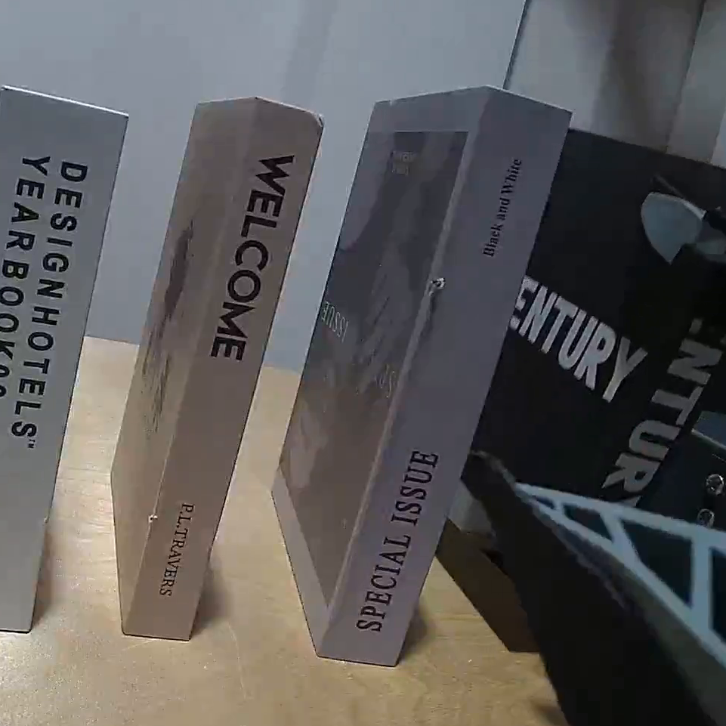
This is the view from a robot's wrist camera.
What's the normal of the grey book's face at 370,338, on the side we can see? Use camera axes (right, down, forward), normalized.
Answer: x=-0.93, y=-0.19, z=-0.32
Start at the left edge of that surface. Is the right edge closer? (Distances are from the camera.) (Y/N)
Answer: Y
